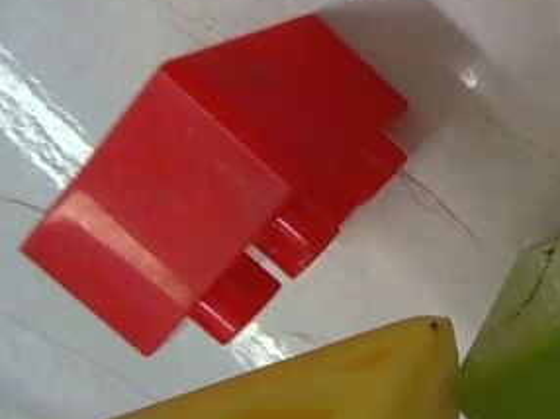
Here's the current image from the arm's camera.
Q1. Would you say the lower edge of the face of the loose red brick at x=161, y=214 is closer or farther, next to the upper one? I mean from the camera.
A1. Farther

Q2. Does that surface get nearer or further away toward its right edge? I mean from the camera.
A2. Nearer

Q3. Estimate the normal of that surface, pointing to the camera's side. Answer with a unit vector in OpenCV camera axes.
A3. [-0.46, 0.39, -0.80]

